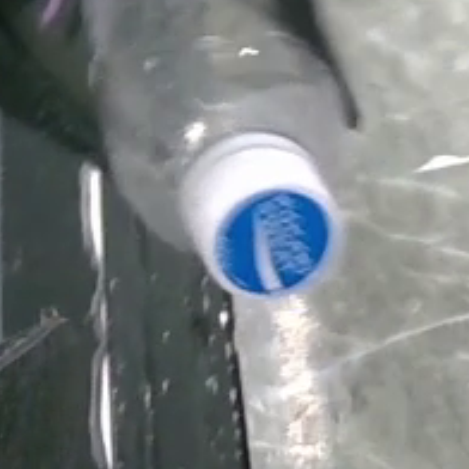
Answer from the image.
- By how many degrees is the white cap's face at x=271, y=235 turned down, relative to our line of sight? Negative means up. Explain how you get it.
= Normal (right, down, forward): x=0.13, y=0.25, z=-0.96
Result: 15
